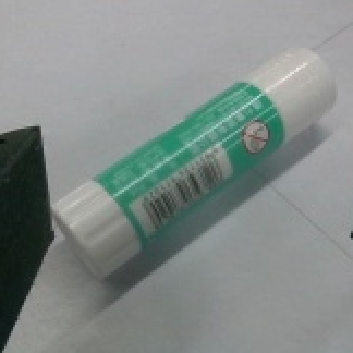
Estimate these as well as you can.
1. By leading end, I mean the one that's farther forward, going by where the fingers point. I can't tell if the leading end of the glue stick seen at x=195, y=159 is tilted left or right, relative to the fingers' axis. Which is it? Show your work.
Ends: right x=326, y=66; left x=71, y=247
Axis, left to right (right, down, forward): (0.77, -0.55, 0.33)
Fingers: (-0.01, -0.24, 0.97)
Result: Right.
